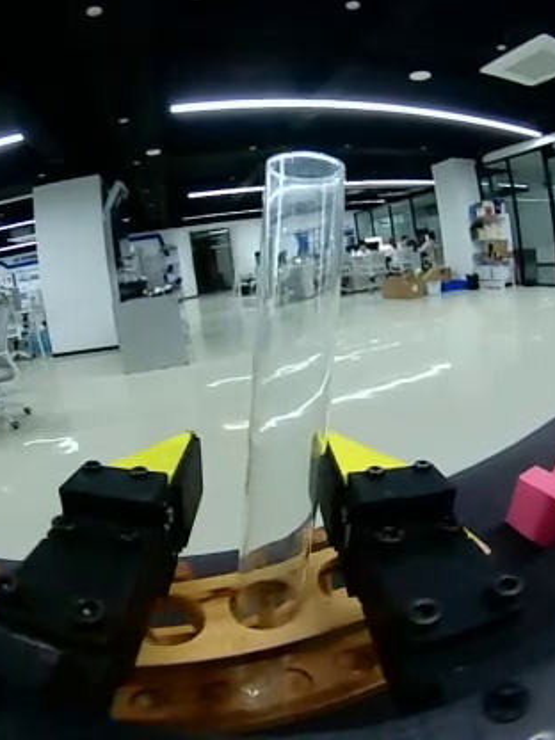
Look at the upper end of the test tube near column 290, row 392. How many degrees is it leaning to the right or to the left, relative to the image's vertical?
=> Right by 5°
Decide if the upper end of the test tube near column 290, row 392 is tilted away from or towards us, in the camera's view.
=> Towards
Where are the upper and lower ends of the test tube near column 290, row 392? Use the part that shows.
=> column 305, row 151 and column 266, row 626
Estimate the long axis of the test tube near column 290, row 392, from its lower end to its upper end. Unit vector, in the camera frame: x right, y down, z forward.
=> x=0.07, y=-0.99, z=-0.13
